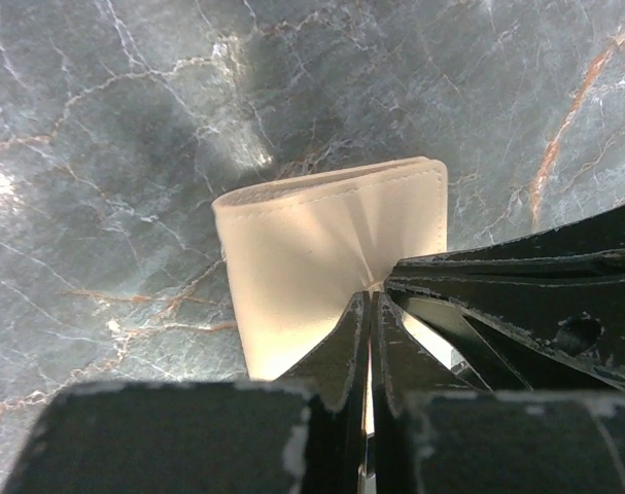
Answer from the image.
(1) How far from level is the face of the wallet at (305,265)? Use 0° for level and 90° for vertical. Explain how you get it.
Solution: Normal (right, down, forward): x=0.28, y=0.32, z=-0.91
Up: x=0.34, y=0.38, z=-0.86
Result: 6 degrees.
